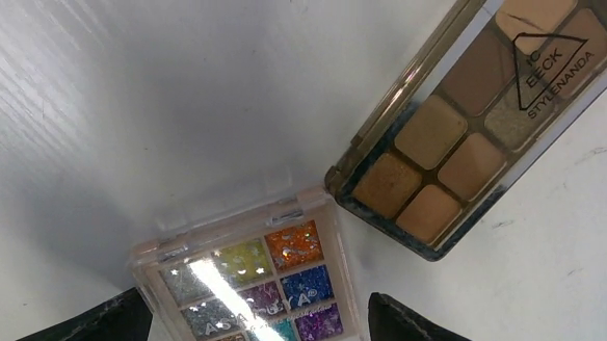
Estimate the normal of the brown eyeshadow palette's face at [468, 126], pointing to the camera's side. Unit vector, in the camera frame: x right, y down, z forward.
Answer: [0.19, 0.35, -0.92]
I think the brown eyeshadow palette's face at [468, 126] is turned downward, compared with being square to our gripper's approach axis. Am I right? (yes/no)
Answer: no
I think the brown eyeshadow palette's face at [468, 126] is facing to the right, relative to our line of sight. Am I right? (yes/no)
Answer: yes
